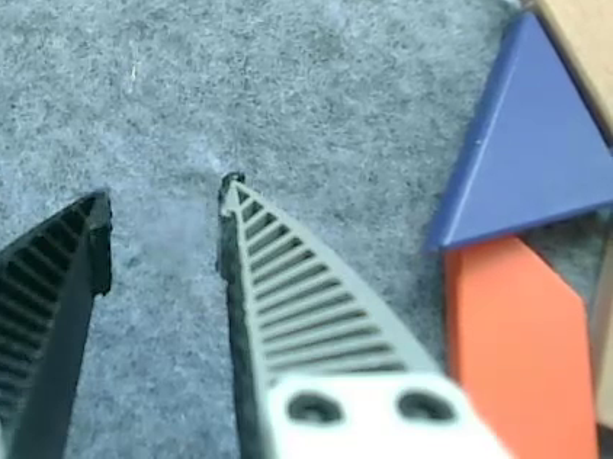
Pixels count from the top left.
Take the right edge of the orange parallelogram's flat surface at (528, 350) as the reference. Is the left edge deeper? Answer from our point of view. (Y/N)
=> N
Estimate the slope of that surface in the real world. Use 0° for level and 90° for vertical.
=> 7°
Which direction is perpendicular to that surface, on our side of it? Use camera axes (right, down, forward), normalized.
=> x=0.12, y=-0.24, z=-0.96
